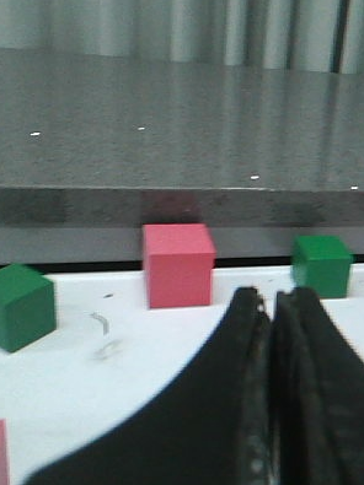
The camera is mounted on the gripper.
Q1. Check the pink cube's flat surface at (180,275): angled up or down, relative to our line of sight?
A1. Down.

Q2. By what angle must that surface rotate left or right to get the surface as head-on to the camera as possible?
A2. Turn it left by 7°.

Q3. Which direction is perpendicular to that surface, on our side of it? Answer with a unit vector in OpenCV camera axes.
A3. (0.11, 0.49, -0.86)

